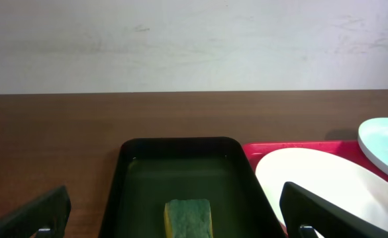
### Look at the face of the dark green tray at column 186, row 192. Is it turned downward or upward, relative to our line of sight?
up

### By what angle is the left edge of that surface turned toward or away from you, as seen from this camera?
3° toward

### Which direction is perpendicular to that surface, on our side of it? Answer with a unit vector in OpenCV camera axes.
(0.05, -0.86, -0.50)

